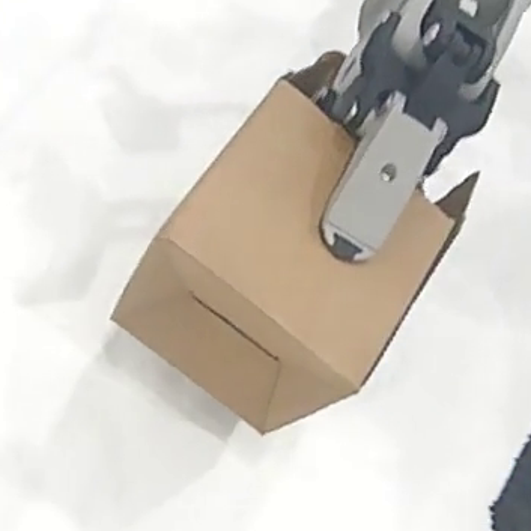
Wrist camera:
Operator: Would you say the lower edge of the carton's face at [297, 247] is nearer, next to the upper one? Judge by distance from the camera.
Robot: yes
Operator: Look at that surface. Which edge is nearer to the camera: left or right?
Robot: left
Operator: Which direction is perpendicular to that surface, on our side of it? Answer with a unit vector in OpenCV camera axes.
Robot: [0.38, -0.36, -0.85]
